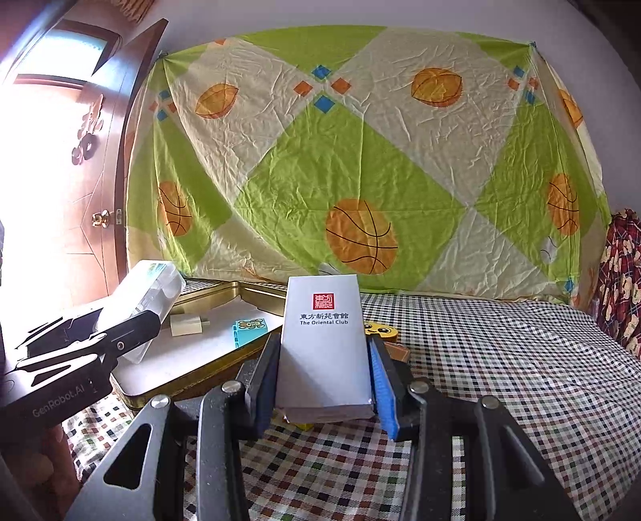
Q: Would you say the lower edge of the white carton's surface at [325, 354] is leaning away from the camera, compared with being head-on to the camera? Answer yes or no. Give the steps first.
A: Normal (right, down, forward): x=-0.09, y=-0.76, z=-0.65
Result: No.
